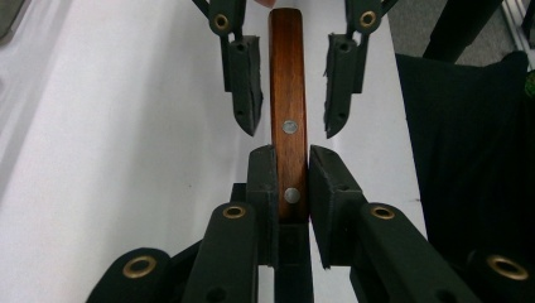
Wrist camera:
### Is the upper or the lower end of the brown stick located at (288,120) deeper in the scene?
Upper.

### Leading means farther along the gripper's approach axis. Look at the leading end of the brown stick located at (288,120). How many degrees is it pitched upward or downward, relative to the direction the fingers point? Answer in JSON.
{"direction": "up", "degrees": 62}

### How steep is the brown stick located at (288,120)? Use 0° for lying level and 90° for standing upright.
9 deg.

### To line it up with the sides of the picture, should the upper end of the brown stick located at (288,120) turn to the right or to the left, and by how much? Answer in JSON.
{"turn": "right", "degrees": 3}

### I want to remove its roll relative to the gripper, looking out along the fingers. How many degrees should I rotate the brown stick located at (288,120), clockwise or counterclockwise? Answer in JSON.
{"turn": "CW", "degrees": 2}

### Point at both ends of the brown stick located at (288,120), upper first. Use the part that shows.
(282,8) and (293,222)

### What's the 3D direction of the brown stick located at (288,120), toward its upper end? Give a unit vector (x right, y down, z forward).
(-0.04, -0.98, 0.18)

